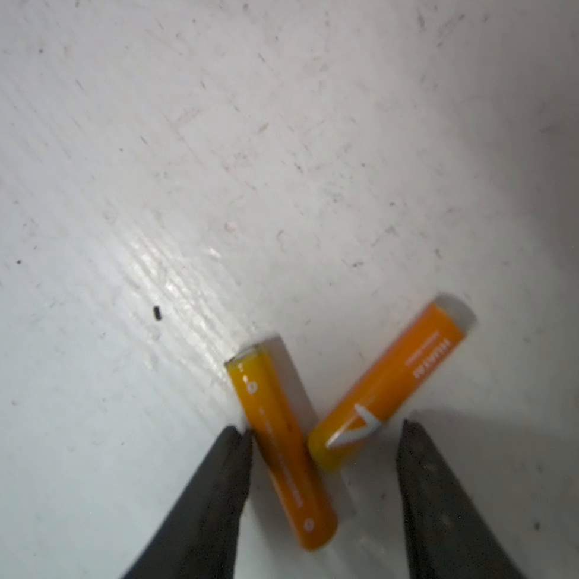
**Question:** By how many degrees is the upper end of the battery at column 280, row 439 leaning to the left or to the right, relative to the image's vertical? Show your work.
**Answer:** Ends: upper column 244, row 349; lower column 322, row 545
Result: left by 22 degrees

